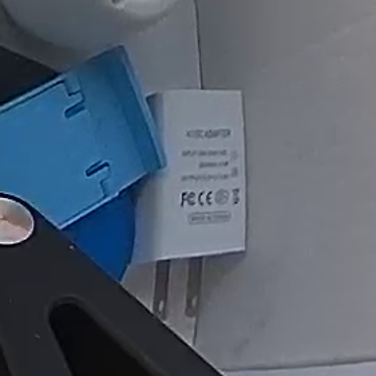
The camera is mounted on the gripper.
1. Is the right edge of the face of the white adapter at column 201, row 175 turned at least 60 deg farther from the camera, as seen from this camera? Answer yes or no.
No.
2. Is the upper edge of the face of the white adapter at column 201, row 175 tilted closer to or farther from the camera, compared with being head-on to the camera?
Farther from the camera.
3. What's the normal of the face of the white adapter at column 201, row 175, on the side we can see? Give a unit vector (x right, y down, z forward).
(0.64, -0.14, -0.76)
